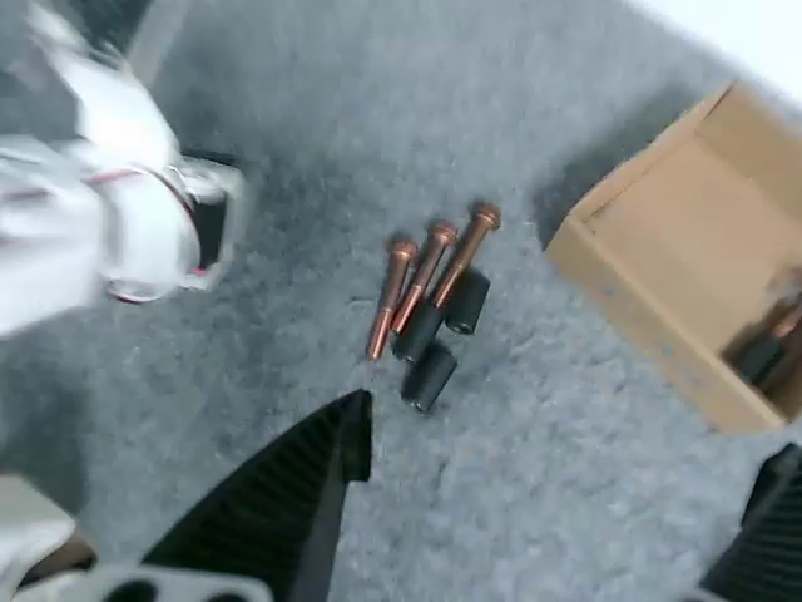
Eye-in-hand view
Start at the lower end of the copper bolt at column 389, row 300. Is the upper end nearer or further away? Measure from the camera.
Further away.

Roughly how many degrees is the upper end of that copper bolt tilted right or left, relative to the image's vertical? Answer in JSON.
{"direction": "right", "degrees": 16}

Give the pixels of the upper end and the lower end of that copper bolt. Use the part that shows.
column 406, row 240 and column 372, row 361

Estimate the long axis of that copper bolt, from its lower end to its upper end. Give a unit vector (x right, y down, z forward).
[0.26, -0.93, 0.25]

